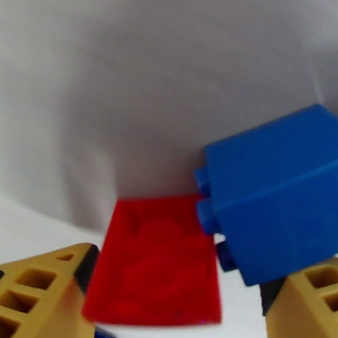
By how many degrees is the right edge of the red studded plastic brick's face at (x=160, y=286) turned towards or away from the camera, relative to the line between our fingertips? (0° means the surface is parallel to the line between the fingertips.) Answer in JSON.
{"direction": "towards", "degrees": 8}
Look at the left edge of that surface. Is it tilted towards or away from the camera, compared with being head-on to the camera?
Away.
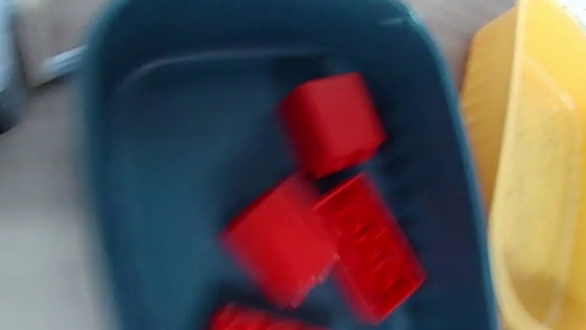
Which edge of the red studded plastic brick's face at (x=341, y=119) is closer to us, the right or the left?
The left edge.
